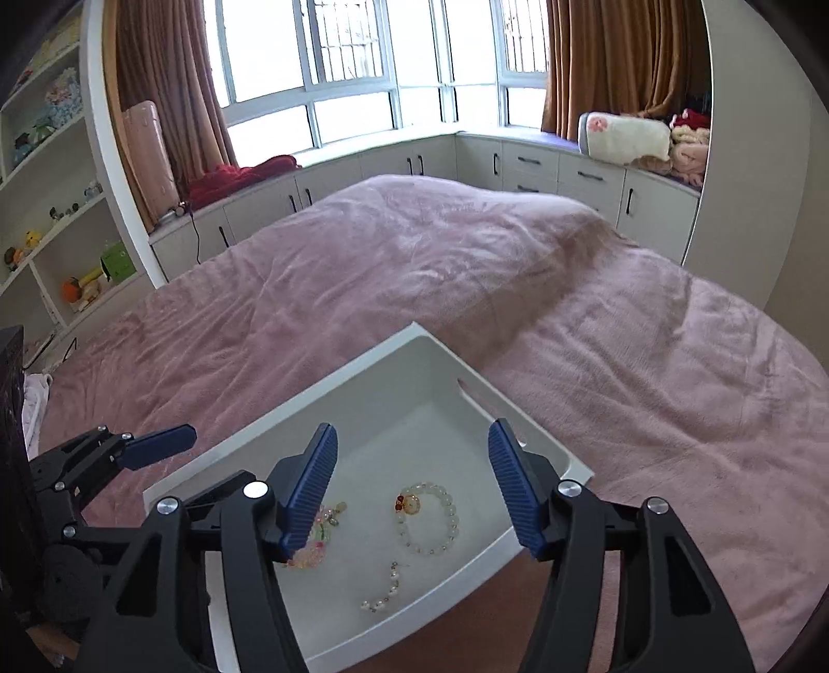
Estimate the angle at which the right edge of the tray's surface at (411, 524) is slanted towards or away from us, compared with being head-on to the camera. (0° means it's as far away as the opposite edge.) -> towards by 7 degrees
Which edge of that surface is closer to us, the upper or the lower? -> lower
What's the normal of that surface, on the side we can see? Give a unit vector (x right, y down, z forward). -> (-0.11, -0.70, -0.71)
